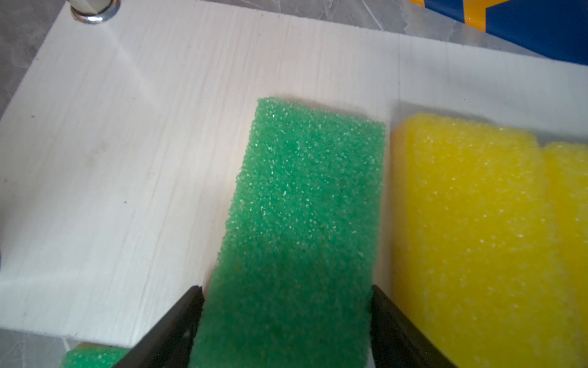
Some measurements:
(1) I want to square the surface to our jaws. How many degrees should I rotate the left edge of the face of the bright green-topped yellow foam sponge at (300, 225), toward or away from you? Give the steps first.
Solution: Normal (right, down, forward): x=0.09, y=-0.27, z=-0.96
Line between the fingertips: x=1.00, y=0.00, z=0.04
Result: Turn it away from me by 3°
